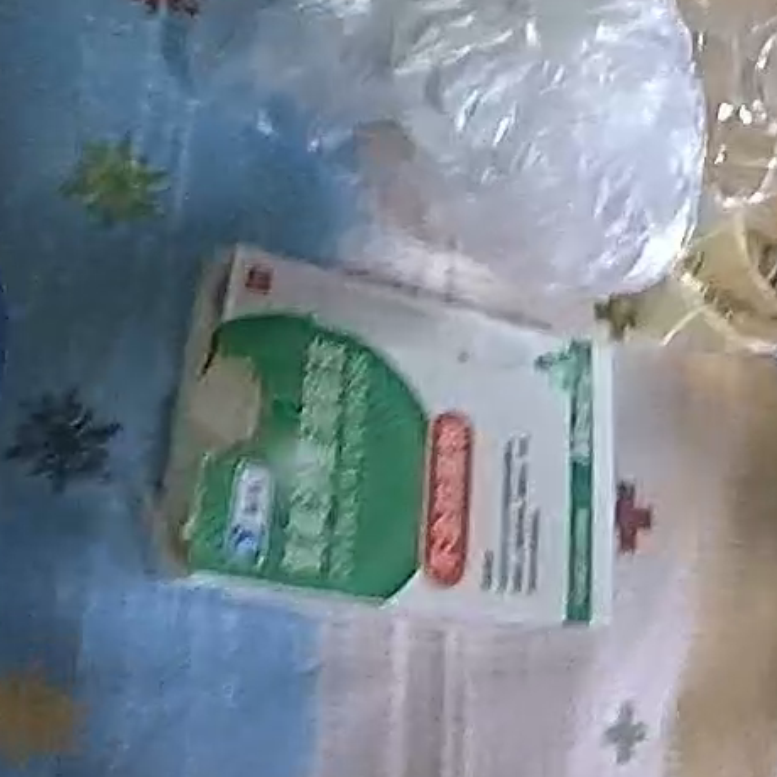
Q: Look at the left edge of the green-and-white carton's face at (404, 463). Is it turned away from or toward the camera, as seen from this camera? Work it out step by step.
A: Normal (right, down, forward): (0.47, -0.21, -0.86)
Result: toward
